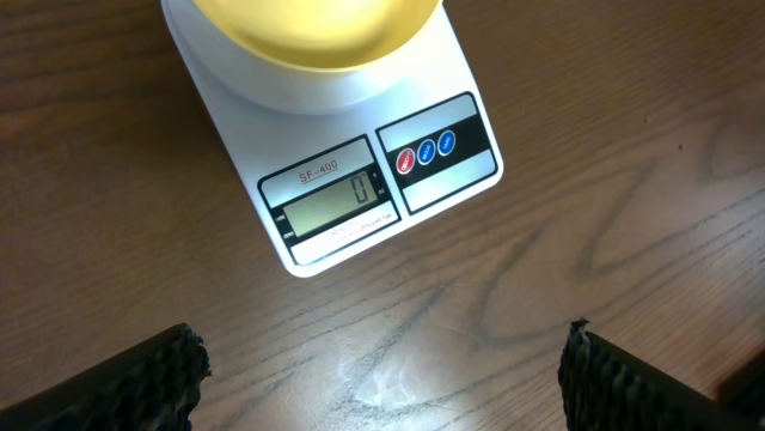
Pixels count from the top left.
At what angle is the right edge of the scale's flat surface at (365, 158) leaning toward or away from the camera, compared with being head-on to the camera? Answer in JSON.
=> {"direction": "away", "degrees": 13}
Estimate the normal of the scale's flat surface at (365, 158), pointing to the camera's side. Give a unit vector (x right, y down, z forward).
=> [0.27, 0.08, -0.96]
